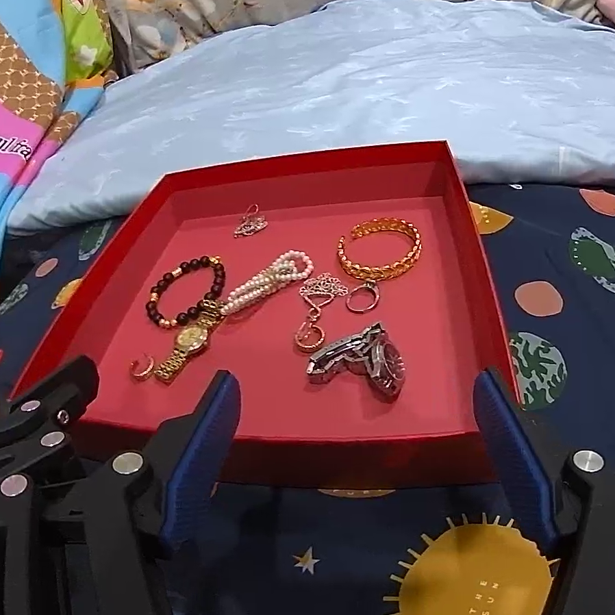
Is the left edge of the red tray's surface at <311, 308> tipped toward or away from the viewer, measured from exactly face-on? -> away from the viewer
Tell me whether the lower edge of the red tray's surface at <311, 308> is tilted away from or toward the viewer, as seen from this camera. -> toward the viewer
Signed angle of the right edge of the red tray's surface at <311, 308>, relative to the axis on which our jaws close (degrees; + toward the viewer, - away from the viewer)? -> 7
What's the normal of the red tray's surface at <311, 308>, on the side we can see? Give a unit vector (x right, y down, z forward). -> [-0.20, -0.70, -0.69]
